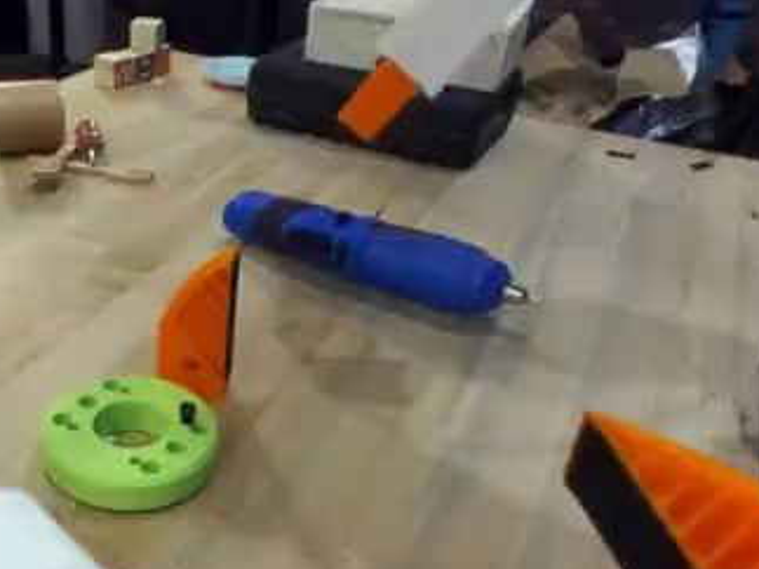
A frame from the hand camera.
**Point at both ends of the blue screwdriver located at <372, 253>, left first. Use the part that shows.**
<225, 205> and <528, 303>

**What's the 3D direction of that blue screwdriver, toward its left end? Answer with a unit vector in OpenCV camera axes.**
x=-0.89, y=-0.32, z=0.33

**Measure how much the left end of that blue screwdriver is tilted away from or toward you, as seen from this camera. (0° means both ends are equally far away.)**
Away from me by 21°

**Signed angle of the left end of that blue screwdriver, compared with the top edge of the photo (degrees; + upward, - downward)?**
18

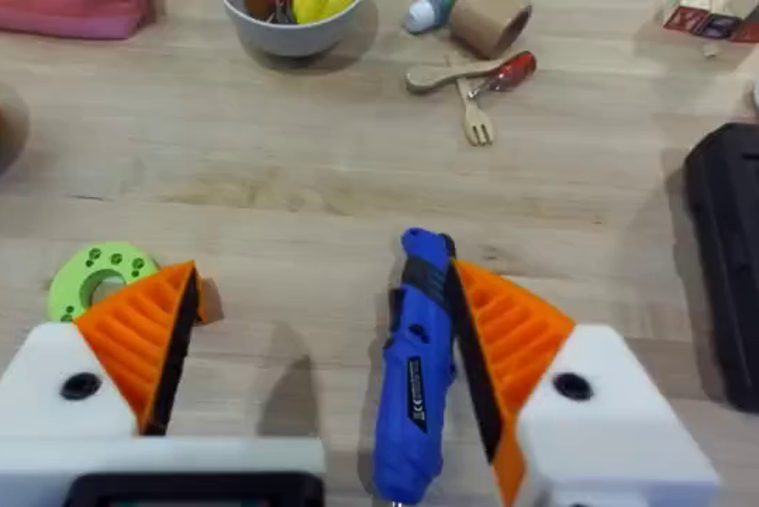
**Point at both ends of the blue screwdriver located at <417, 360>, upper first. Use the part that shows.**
<430, 229> and <403, 505>

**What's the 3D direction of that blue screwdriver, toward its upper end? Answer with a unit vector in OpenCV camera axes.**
x=0.13, y=-0.89, z=0.43

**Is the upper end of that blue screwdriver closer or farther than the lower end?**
Farther

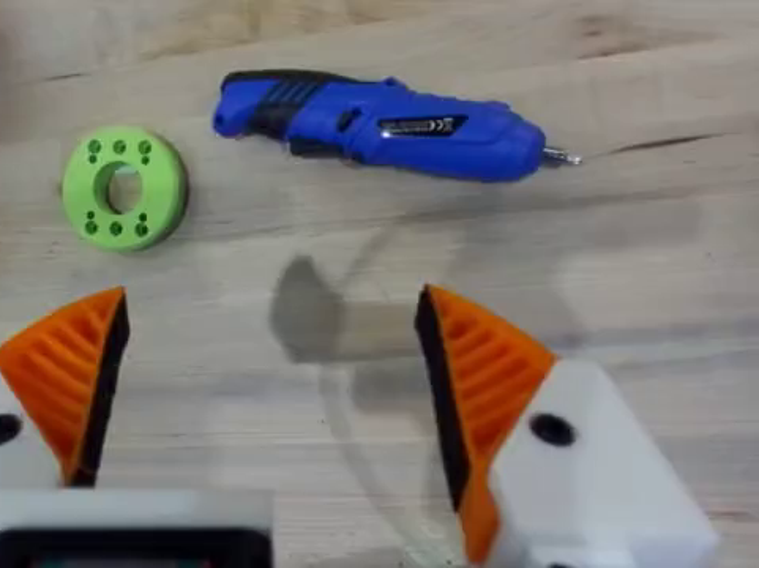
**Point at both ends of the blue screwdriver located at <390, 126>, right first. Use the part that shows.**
<580, 161> and <217, 94>

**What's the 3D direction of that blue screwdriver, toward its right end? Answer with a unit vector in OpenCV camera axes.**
x=0.97, y=0.25, z=-0.04

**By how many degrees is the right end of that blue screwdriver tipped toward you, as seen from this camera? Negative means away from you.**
5

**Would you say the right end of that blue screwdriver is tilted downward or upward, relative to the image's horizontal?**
Downward

